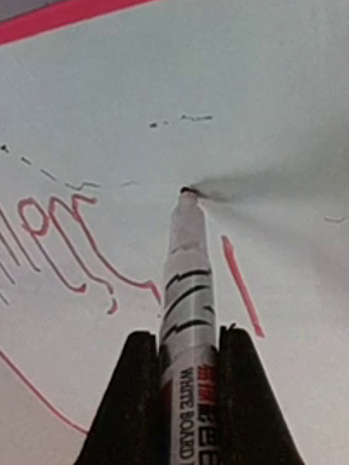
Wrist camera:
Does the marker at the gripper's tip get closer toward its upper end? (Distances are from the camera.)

No.

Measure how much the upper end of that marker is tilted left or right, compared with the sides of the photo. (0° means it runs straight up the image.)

Left by 1°.

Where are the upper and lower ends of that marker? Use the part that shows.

(185,189) and (190,464)

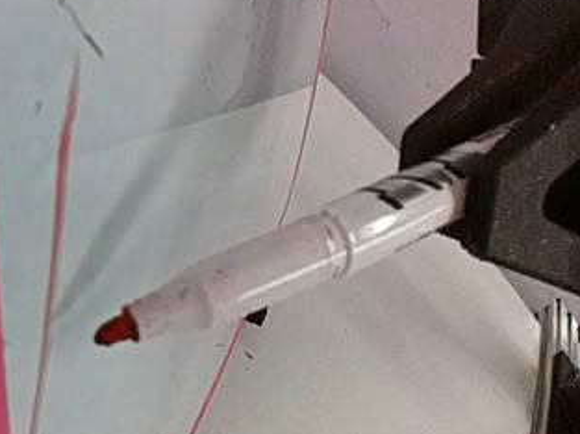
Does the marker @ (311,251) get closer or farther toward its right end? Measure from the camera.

Farther.

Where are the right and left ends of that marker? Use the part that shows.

(520,146) and (96,343)

